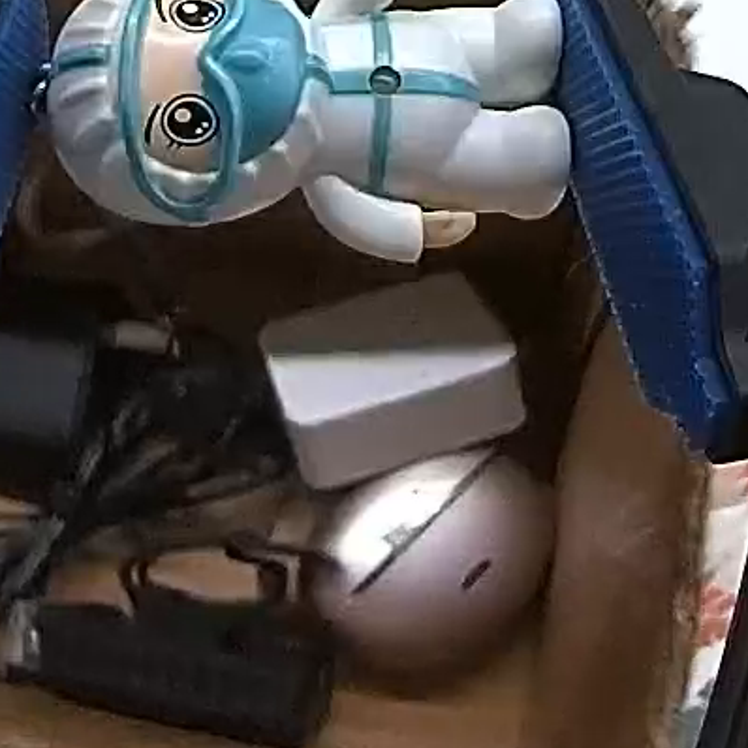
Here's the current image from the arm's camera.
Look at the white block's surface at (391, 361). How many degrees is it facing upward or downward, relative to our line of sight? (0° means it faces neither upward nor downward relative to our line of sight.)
47 degrees up

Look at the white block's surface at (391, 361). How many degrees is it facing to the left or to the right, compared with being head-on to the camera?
8 degrees left

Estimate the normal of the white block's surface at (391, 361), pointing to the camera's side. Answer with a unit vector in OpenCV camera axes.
x=-0.11, y=-0.72, z=-0.69

